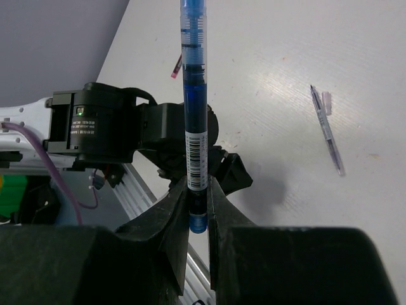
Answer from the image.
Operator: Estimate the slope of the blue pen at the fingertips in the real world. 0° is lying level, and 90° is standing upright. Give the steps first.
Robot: Ends: upper (193, 0); lower (199, 232)
Axis, lower to upper (right, down, forward): (-0.01, -0.88, -0.48)
Up: (-0.63, -0.10, -0.77)
Result: 27°
